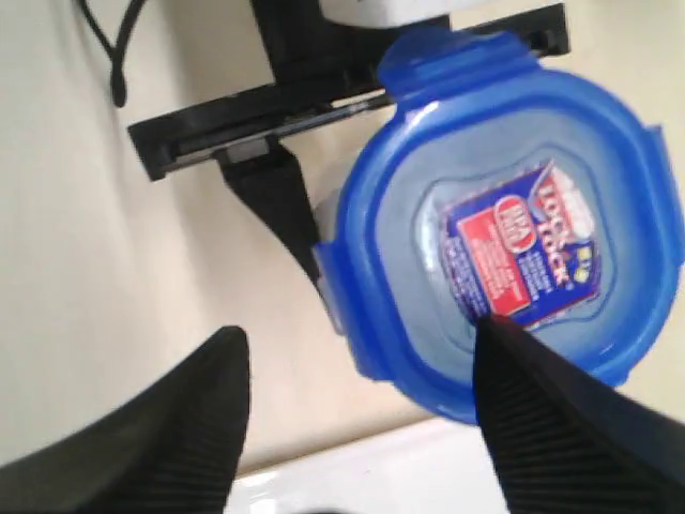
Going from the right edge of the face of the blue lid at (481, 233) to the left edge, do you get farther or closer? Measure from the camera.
closer

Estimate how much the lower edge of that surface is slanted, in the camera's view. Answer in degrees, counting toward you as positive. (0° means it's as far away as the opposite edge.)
-4

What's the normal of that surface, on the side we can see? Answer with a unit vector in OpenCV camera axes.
[0.25, 0.10, -0.96]

